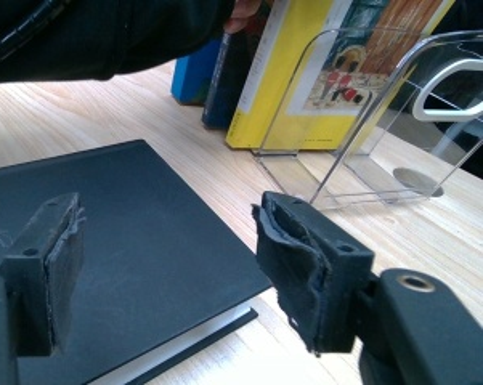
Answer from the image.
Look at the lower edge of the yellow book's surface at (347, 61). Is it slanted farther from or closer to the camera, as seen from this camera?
farther from the camera
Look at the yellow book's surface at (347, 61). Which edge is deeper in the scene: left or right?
the right edge
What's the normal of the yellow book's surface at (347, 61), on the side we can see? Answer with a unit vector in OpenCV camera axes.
x=0.38, y=0.67, z=-0.64
